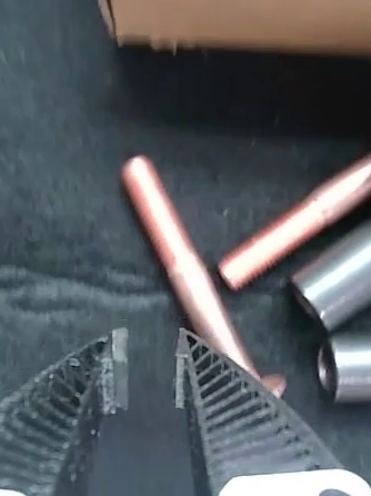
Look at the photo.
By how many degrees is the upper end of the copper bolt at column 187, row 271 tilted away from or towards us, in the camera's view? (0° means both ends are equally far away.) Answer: 0°
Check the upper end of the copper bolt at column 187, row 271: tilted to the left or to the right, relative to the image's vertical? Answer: Left
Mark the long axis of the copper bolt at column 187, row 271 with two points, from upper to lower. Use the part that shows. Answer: column 129, row 159 and column 245, row 385
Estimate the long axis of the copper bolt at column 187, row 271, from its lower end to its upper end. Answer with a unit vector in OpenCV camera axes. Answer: (-0.46, -0.89, 0.05)
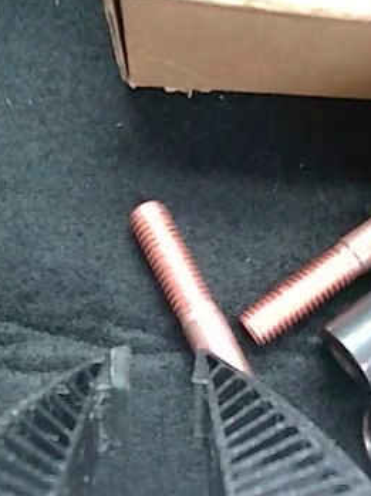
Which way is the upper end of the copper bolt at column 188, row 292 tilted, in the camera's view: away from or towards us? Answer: Away
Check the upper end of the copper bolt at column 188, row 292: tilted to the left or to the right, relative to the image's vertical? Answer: Left
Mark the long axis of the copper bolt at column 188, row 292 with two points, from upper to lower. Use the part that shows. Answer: column 138, row 205 and column 239, row 379
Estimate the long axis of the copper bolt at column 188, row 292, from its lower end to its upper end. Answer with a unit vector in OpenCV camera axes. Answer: (-0.49, -0.83, 0.28)
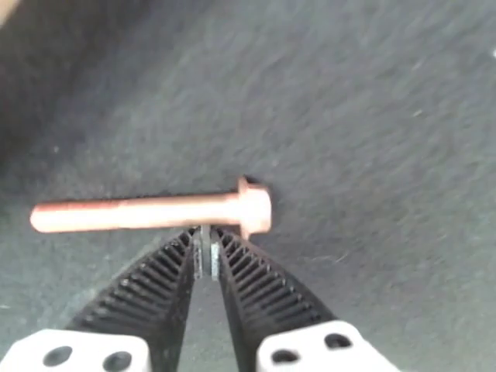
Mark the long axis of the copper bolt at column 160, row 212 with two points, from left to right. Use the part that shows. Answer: column 30, row 220 and column 270, row 206
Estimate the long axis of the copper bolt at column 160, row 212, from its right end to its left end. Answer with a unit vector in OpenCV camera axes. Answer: (-1.00, 0.05, -0.03)
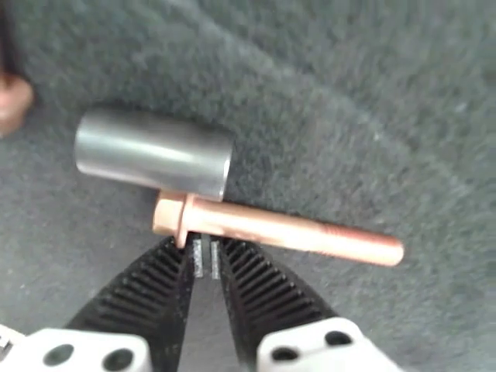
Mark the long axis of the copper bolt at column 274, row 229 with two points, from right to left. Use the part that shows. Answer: column 403, row 253 and column 155, row 207
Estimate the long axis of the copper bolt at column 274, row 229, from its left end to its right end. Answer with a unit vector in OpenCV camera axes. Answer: (0.98, 0.19, 0.06)
